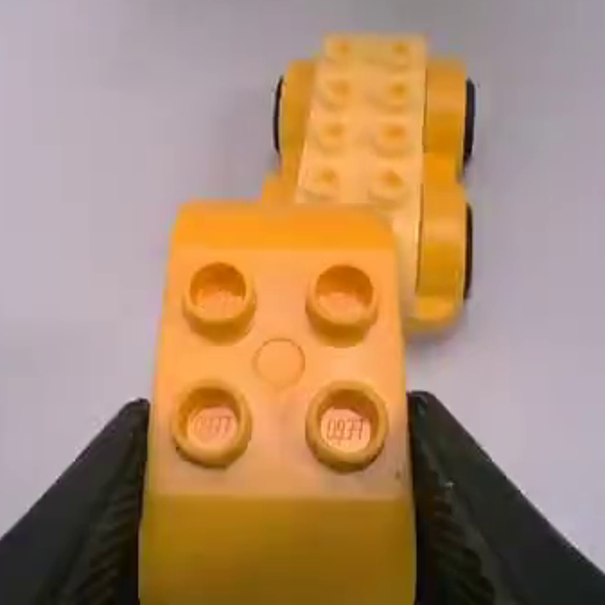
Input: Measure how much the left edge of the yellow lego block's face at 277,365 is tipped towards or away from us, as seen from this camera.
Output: Away by 3°.
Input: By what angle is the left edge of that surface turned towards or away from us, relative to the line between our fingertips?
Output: Away by 2°.
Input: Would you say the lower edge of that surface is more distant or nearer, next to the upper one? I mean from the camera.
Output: Nearer.
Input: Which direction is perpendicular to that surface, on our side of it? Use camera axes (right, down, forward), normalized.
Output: x=-0.02, y=-0.35, z=-0.94
